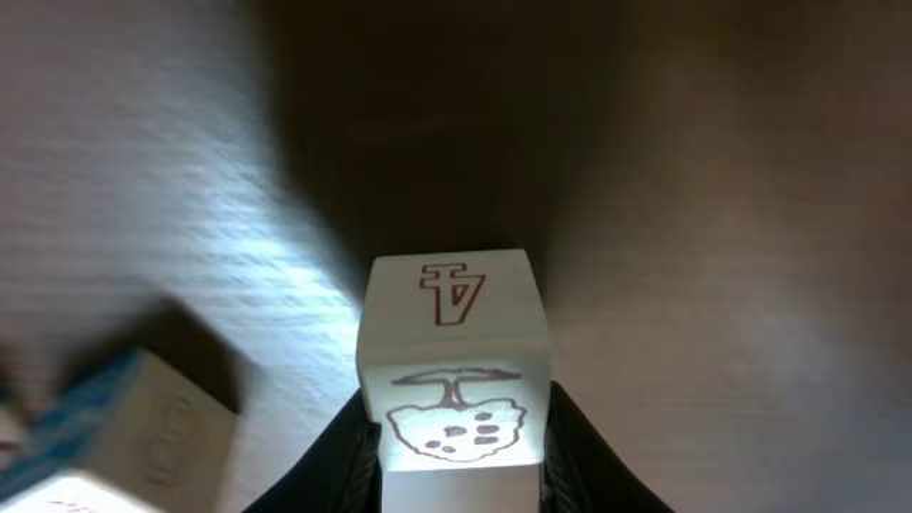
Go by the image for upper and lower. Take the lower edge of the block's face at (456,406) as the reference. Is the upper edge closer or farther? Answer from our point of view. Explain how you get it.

Normal (right, down, forward): (0.06, 0.47, -0.88)
Result: Closer

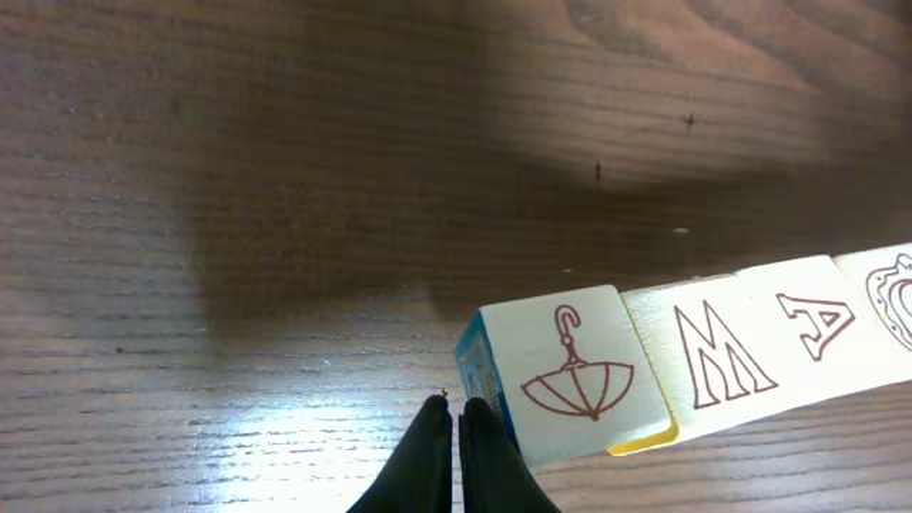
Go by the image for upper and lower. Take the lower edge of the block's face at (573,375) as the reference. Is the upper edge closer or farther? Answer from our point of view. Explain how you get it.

Normal (right, down, forward): (0.17, -0.48, -0.86)
Result: Farther

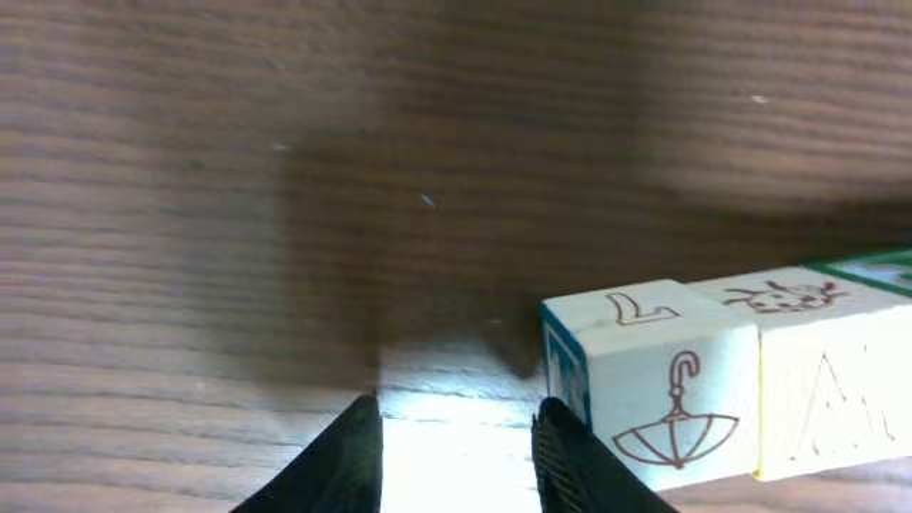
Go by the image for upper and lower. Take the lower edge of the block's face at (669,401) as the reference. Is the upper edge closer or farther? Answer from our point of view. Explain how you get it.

Normal (right, down, forward): (0.08, 0.14, -0.99)
Result: Closer

